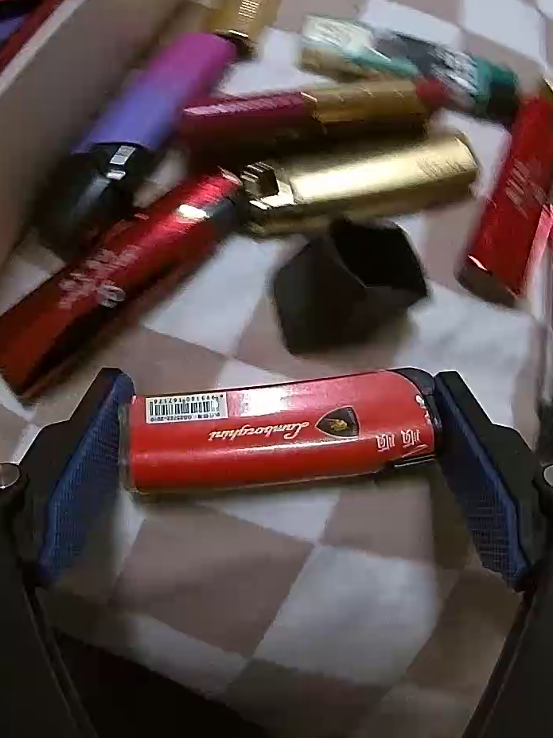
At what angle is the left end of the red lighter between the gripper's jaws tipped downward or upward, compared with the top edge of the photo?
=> 7 degrees down
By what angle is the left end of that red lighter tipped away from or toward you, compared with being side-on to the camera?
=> 3 degrees toward
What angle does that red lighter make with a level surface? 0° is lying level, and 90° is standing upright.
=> 3 degrees
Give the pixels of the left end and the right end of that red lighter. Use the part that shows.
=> (117,450) and (436,409)
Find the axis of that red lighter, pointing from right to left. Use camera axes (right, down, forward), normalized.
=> [-0.99, 0.13, -0.06]
